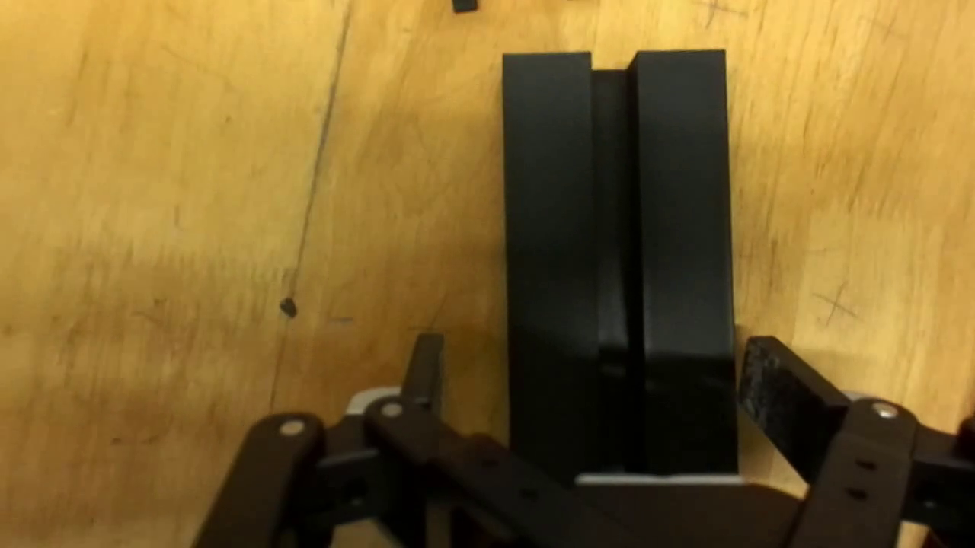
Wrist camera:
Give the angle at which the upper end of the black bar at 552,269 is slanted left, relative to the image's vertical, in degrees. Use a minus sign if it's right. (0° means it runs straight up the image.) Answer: 1
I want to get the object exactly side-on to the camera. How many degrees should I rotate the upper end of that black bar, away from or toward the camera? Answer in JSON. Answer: {"turn": "toward", "degrees": 3}
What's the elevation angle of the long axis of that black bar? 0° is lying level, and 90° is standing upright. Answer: 0 degrees
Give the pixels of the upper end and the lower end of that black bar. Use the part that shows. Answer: 547,52 and 557,483
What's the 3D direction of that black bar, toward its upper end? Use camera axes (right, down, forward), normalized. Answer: [-0.02, -1.00, 0.03]
